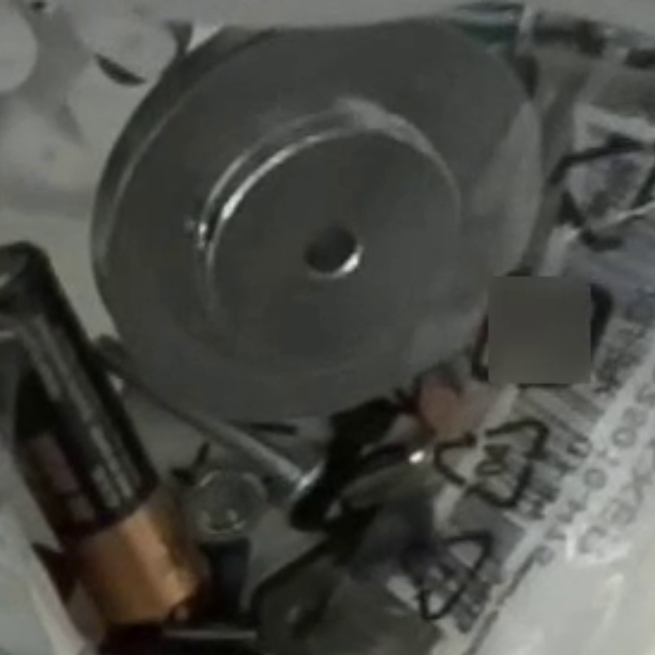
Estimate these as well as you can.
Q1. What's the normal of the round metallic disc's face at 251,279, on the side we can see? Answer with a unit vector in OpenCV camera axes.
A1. [0.16, 0.40, -0.90]

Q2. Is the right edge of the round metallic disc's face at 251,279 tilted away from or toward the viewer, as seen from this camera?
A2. away

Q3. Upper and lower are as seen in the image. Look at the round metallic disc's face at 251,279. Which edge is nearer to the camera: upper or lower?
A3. upper

